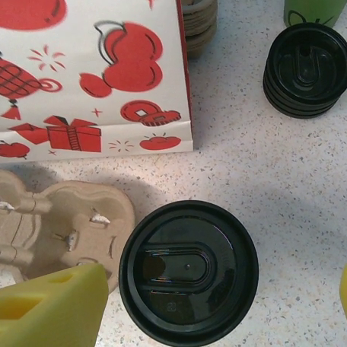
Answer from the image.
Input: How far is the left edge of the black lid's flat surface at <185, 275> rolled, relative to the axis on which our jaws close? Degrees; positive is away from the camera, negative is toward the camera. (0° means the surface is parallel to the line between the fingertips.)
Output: 2
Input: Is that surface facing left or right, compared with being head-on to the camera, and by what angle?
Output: Left by 9 deg
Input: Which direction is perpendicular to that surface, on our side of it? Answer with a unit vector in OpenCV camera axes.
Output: x=-0.19, y=-0.29, z=-0.94
